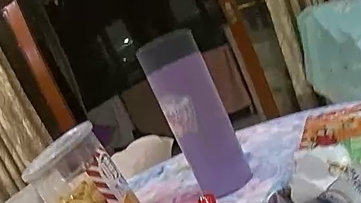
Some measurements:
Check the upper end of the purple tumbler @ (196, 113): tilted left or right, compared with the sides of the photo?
left
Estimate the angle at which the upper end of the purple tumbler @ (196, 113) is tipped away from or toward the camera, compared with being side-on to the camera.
toward the camera by 5°
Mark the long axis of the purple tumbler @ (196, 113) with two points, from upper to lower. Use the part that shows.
(164, 35) and (229, 193)
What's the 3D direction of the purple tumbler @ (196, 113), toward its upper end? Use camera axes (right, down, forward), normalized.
x=-0.39, y=-0.92, z=-0.04
